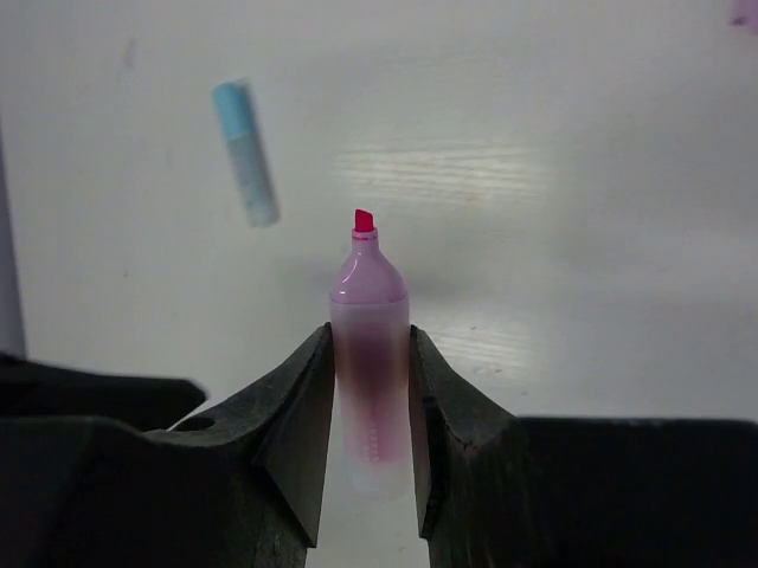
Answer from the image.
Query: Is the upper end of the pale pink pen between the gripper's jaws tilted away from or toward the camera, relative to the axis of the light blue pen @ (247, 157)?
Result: Toward.
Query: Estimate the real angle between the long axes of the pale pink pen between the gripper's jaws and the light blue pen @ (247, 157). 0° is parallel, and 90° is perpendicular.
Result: 20°.
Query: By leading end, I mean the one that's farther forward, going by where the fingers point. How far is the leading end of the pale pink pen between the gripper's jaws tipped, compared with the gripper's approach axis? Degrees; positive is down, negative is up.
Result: -62
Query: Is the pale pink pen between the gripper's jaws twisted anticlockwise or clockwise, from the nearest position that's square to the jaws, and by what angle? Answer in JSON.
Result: {"direction": "anticlockwise", "degrees": 3}
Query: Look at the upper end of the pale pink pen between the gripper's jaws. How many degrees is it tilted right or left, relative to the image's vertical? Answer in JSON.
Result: {"direction": "left", "degrees": 4}
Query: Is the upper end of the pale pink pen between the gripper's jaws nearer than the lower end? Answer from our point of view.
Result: Yes.
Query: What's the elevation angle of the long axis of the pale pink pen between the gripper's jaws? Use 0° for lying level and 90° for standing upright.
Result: 12°.
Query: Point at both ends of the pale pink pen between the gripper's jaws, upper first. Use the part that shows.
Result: (363, 209) and (381, 498)
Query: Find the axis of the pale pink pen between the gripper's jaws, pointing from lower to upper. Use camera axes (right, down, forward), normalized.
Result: (-0.05, -0.93, -0.37)
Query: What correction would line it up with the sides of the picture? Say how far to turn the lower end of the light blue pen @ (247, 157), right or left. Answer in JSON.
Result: {"turn": "left", "degrees": 16}
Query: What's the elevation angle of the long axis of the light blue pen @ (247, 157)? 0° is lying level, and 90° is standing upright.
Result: 3°.
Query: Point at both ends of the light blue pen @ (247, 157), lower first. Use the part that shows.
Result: (267, 226) and (227, 82)
